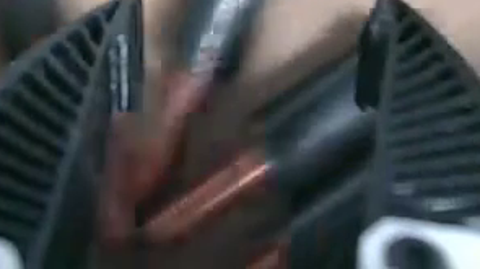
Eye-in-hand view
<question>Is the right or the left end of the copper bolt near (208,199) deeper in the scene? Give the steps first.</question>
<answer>Ends: right (266,160); left (148,240)
Axis, left to right (right, down, forward): x=0.83, y=-0.53, z=-0.19
Result: the left end</answer>
